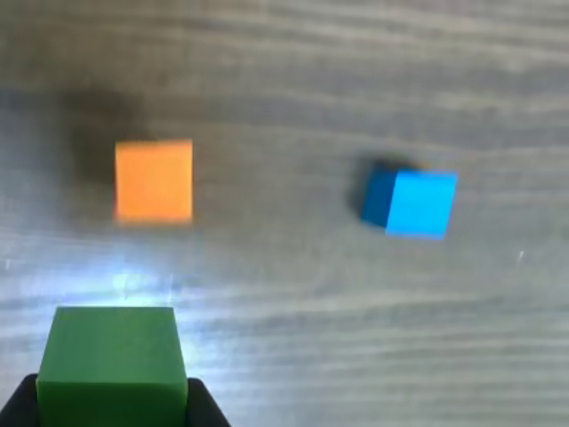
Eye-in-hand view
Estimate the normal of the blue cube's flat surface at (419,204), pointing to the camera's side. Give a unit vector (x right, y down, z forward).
[0.24, 0.10, -0.96]
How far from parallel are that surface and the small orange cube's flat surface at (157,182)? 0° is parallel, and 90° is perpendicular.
3 deg
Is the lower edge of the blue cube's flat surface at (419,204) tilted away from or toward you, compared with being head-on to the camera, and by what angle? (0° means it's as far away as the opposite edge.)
6 deg away
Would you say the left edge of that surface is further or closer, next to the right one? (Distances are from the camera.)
closer
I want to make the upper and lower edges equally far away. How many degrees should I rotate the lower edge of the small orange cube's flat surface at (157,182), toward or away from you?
turn it 4 deg toward me
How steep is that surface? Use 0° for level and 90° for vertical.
4 deg
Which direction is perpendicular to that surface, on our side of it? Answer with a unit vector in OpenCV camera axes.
[0.22, 0.15, -0.97]
